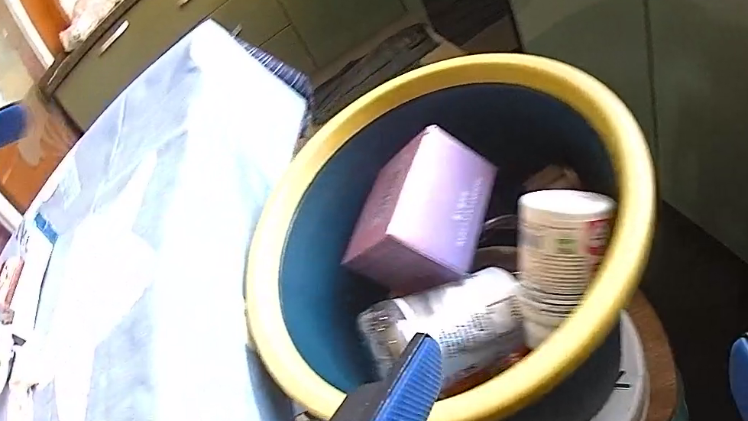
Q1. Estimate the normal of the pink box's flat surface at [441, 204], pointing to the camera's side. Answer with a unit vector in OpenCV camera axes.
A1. [0.39, -0.23, -0.89]

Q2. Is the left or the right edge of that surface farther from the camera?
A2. Right.

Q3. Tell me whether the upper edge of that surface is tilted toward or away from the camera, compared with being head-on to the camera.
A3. Away.

